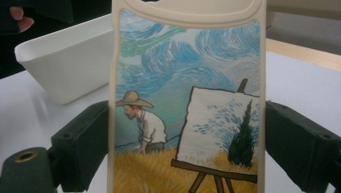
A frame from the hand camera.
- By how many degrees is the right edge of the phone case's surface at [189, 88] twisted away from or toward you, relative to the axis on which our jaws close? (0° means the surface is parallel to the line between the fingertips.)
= 1 degree toward
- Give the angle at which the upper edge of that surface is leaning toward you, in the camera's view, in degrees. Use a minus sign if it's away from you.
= -6
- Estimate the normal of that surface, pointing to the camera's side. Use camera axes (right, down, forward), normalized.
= [0.00, -0.05, -1.00]
